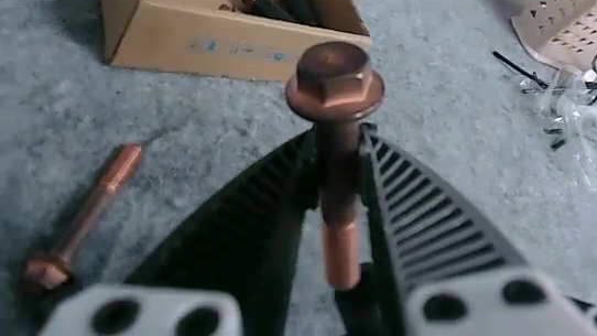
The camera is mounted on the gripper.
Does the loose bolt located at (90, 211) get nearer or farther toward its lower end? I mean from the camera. nearer
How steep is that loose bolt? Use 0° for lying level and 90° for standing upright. 7 degrees
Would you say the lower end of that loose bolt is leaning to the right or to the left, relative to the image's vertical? left
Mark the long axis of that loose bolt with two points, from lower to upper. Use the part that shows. (36, 290) and (138, 141)
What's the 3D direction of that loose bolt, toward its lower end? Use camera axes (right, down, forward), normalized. x=-0.18, y=0.69, z=-0.71
